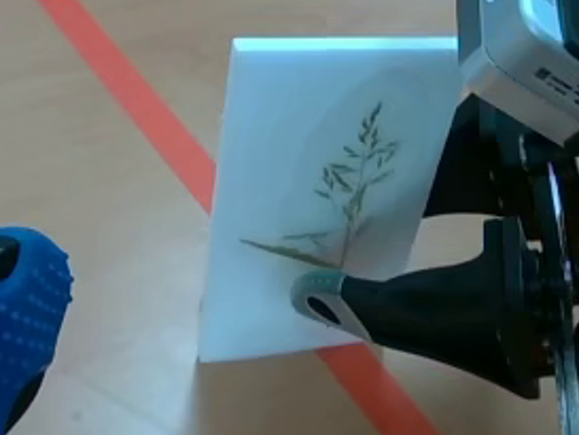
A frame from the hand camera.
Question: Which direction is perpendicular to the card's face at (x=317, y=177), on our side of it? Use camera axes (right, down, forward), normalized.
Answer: [0.17, 0.70, -0.69]

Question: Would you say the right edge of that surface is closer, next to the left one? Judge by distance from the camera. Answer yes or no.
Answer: No.

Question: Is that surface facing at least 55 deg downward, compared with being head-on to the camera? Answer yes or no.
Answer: No.

